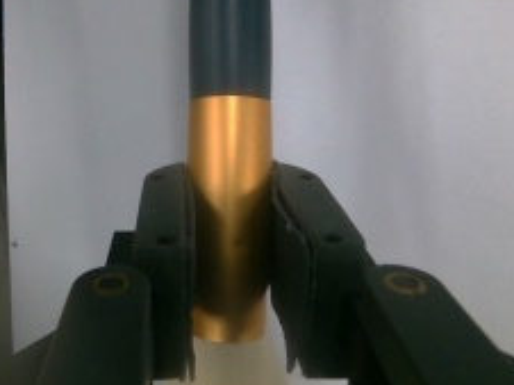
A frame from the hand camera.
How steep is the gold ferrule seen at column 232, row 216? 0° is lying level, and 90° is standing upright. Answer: 6°
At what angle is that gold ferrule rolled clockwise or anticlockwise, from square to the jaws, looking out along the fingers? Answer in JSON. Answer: {"direction": "anticlockwise", "degrees": 1}
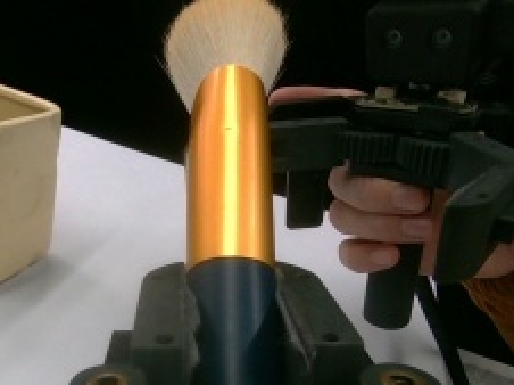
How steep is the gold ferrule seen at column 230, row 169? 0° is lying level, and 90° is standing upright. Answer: 38°
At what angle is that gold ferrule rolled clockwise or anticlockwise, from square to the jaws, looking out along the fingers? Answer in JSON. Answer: {"direction": "clockwise", "degrees": 2}
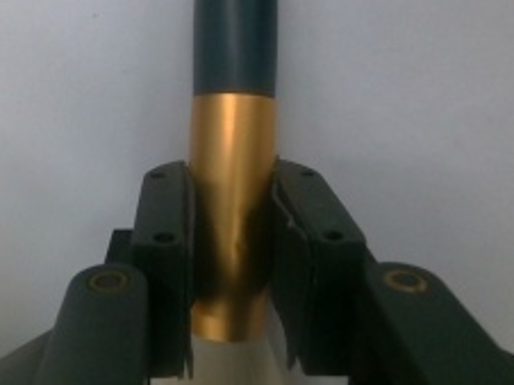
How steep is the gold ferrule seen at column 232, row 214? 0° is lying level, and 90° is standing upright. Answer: 3°
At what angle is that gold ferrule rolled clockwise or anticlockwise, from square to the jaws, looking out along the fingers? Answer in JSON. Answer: {"direction": "anticlockwise", "degrees": 1}
